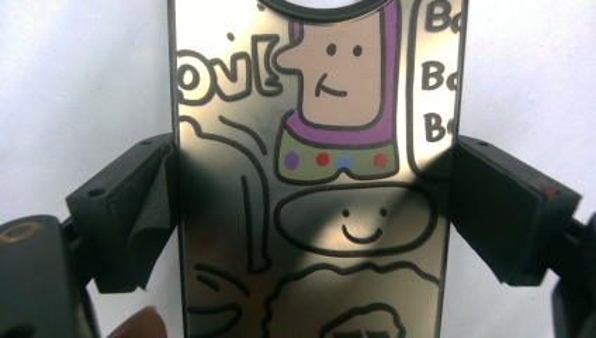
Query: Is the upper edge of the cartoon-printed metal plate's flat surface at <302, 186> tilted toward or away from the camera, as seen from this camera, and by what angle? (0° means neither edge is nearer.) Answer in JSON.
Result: {"direction": "toward", "degrees": 8}
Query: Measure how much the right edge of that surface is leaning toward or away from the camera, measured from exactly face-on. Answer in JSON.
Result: {"direction": "away", "degrees": 4}
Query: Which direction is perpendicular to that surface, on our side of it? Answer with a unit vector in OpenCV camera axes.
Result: [0.05, 0.09, -0.99]
